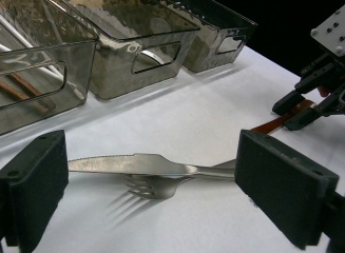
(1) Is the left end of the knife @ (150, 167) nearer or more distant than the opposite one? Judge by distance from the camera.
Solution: Nearer.
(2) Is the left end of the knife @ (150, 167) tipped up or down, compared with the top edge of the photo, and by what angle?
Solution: 4 deg up.
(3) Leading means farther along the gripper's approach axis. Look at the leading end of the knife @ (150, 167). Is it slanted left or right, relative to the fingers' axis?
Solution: Right.
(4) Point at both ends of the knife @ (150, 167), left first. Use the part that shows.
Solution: (69, 160) and (235, 173)
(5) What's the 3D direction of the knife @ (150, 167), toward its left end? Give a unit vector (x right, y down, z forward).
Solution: x=-0.86, y=-0.13, z=-0.49
